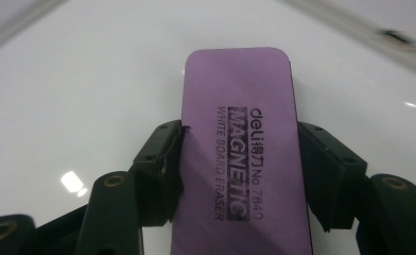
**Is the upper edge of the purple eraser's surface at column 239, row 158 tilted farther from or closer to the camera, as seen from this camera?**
Farther

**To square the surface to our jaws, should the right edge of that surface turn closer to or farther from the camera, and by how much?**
Turn it farther from the camera by 6°

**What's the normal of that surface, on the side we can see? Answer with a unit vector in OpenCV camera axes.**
[-0.12, -0.32, -0.94]

